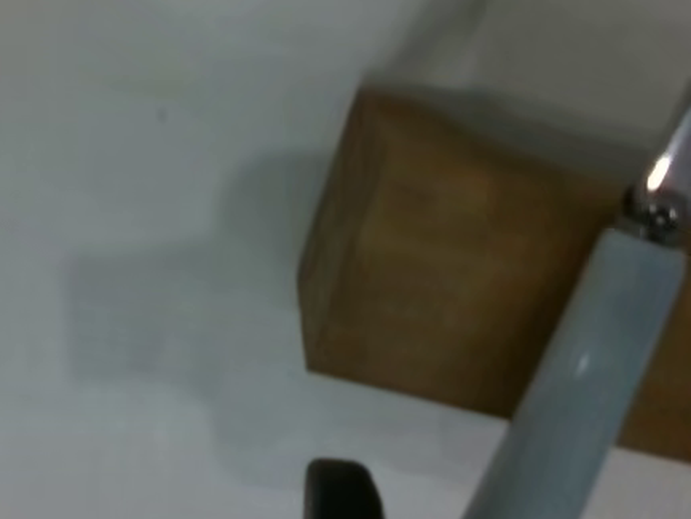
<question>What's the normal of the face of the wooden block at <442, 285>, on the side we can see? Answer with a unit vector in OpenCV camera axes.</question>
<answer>[0.11, 0.37, -0.92]</answer>
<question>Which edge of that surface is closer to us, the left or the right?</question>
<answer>the left edge</answer>
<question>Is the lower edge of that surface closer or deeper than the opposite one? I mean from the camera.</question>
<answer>deeper</answer>
